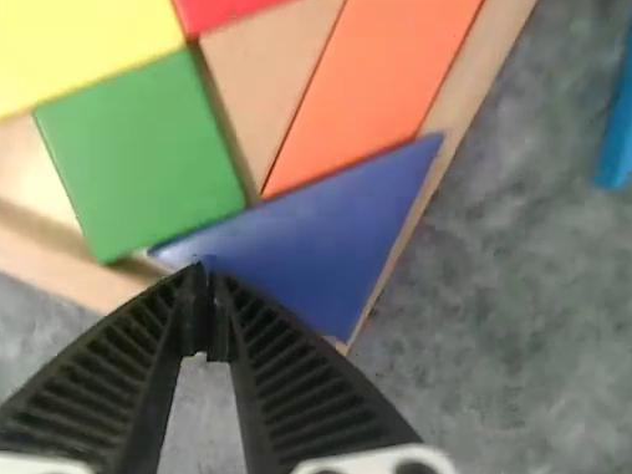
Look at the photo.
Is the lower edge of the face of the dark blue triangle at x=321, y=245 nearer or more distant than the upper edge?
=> More distant.
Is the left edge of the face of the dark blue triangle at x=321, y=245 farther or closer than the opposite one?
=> Closer.
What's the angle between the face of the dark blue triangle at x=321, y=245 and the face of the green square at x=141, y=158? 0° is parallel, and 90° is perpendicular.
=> 4 deg.
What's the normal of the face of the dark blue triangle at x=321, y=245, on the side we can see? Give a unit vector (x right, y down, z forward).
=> [0.13, 0.32, -0.94]
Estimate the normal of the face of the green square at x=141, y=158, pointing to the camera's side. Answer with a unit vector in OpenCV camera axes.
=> [0.15, 0.25, -0.96]
